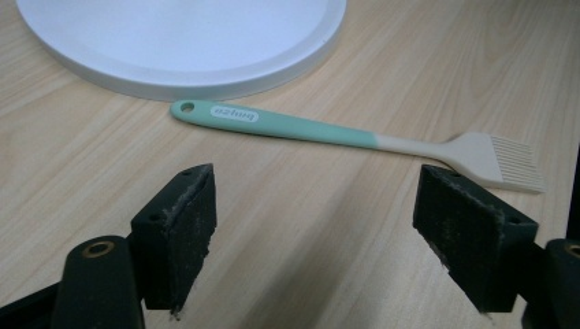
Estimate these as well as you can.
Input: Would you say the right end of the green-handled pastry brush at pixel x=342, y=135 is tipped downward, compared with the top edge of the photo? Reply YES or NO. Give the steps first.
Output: Ends: right x=549, y=169; left x=170, y=107
Result: YES
